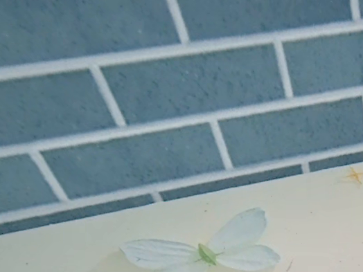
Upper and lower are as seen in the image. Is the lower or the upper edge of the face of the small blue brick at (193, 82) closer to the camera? The upper edge.
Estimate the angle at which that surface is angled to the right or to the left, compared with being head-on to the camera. To the right by 2°.
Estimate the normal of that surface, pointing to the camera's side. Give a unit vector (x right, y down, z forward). x=0.02, y=0.35, z=-0.94
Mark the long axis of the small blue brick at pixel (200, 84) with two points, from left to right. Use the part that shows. (114, 99) and (279, 70)
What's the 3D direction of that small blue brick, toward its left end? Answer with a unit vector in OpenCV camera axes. x=-0.95, y=0.29, z=0.09
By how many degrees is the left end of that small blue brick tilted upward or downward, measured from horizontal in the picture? Downward by 10°.
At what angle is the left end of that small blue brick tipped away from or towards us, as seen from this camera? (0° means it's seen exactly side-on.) Away from us by 2°.
